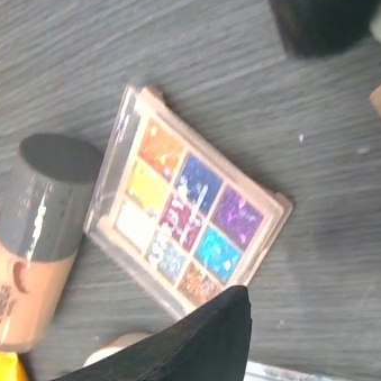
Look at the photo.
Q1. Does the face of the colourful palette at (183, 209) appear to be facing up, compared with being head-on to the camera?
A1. Nope.

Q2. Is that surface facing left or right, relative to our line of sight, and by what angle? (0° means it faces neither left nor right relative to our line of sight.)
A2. Left by 44 degrees.

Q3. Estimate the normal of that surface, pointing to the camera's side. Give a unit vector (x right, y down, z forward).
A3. [-0.66, 0.25, -0.71]

